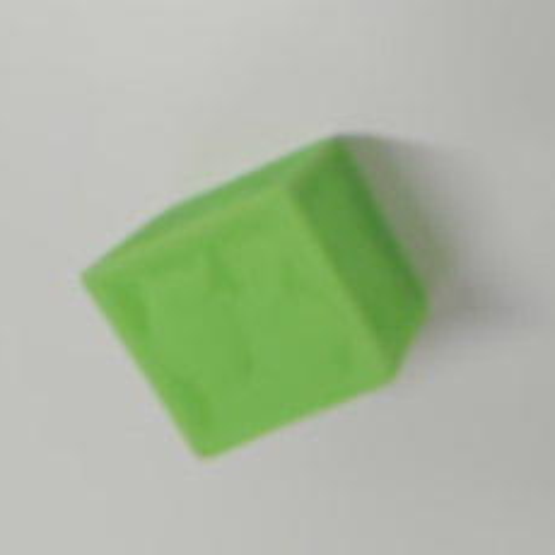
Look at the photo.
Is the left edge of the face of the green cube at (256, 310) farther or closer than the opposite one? farther
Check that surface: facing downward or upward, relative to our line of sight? down
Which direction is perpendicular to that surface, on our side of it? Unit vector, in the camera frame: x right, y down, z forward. (-0.25, 0.30, -0.92)
